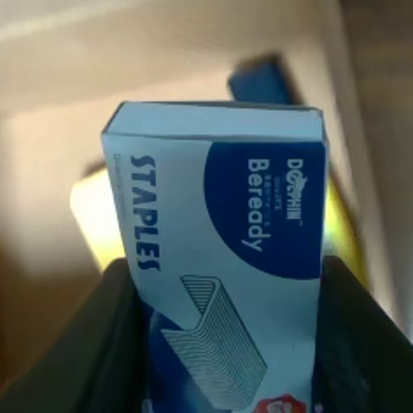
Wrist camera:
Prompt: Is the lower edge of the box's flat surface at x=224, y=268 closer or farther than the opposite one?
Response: farther

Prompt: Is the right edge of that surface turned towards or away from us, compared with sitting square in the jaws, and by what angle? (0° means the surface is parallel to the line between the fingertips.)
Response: 2° towards us

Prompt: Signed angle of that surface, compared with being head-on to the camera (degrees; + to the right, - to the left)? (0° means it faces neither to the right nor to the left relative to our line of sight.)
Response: -2

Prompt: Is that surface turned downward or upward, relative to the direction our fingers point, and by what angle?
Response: 5° upward

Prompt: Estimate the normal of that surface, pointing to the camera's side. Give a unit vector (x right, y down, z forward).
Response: [-0.06, 0.50, -0.86]

